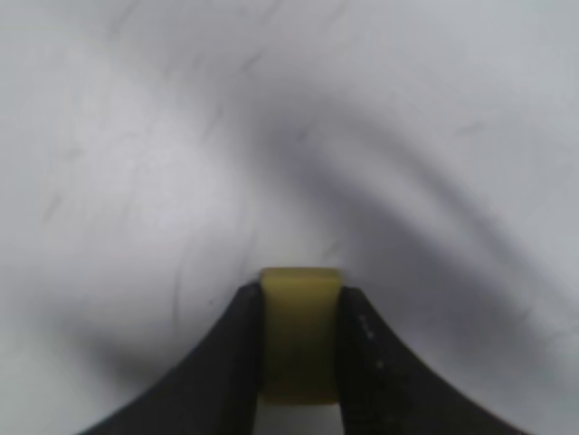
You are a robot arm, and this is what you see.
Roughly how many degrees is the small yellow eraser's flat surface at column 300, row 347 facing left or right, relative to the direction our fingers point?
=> 1 degree right
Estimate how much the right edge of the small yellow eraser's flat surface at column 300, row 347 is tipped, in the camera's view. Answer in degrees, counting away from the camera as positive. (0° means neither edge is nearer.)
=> 2
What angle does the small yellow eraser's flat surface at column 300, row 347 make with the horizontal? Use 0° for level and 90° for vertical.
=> 5 degrees
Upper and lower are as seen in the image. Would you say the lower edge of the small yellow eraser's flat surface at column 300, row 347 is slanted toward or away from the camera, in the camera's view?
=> away
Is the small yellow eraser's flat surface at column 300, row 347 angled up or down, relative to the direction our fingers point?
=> up
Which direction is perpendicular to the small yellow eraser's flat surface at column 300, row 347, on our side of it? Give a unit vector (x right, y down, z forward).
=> [0.01, 0.10, -0.99]
